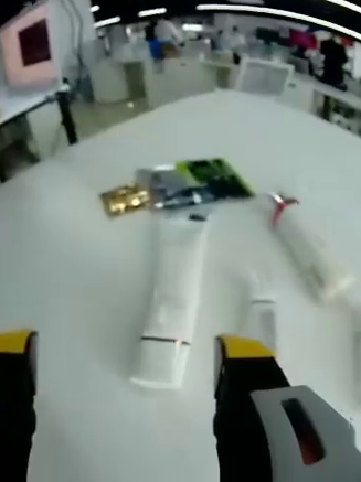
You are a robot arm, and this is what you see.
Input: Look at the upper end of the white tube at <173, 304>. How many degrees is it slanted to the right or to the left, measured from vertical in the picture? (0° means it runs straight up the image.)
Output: 8 degrees to the right
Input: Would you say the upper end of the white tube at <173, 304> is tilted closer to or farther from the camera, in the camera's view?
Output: Farther from the camera
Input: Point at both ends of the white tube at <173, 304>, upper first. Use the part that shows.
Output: <182, 218> and <157, 388>
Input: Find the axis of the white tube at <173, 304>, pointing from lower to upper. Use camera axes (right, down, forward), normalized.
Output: [0.05, -0.60, 0.80]
